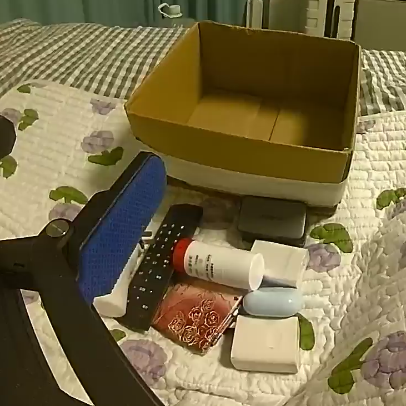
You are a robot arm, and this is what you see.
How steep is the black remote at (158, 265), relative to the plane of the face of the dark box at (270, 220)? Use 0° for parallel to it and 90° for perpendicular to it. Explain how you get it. Ends: upper (186, 200); lower (132, 329)
Axis, lower to upper (right, down, forward): (0.31, -0.75, 0.59)
Other normal: (-0.21, -0.39, -0.90)
Result: 18°
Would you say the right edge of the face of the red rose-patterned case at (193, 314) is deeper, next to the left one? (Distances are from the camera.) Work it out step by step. Normal (right, down, forward): (-0.27, -0.73, -0.63)
Result: no
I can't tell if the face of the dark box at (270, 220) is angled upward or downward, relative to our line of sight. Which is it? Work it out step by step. Normal (right, down, forward): (-0.21, -0.39, -0.90)
Result: upward
